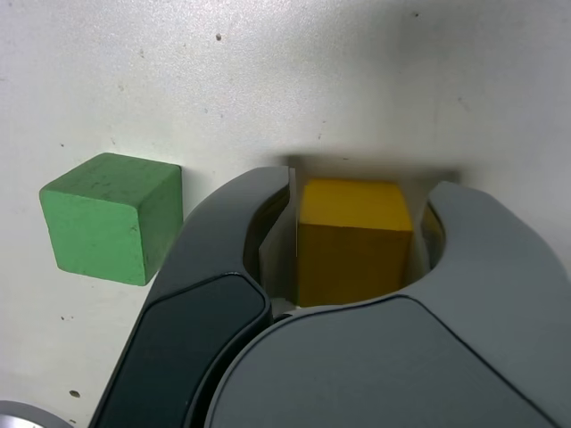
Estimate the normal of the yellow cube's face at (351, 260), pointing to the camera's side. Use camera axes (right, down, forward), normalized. x=-0.10, y=0.38, z=-0.92
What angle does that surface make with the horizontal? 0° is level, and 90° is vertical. 8 degrees
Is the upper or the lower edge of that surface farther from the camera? lower
